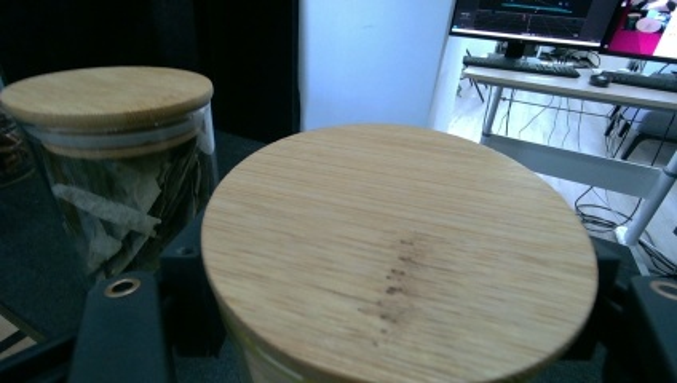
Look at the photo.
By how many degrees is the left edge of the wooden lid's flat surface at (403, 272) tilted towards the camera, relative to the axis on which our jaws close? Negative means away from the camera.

1

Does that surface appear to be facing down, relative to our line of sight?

No.

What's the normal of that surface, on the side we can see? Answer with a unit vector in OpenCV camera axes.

(0.02, -0.79, -0.61)

